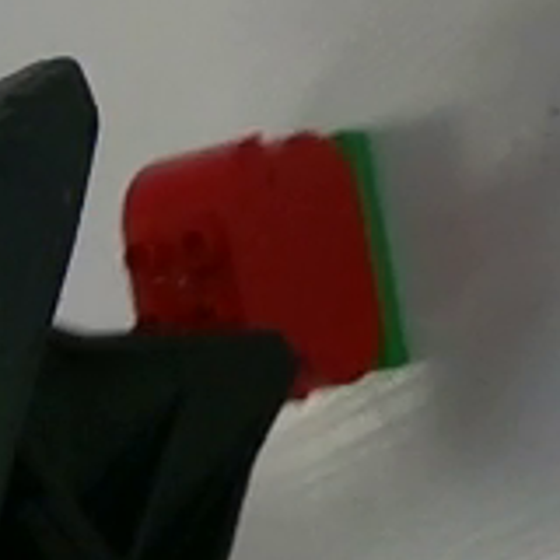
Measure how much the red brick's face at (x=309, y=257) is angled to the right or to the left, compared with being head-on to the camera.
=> right by 50°
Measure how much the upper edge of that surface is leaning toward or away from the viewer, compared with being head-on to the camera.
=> away by 5°
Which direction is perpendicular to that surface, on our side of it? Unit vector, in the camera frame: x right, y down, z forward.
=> [0.75, -0.05, -0.66]
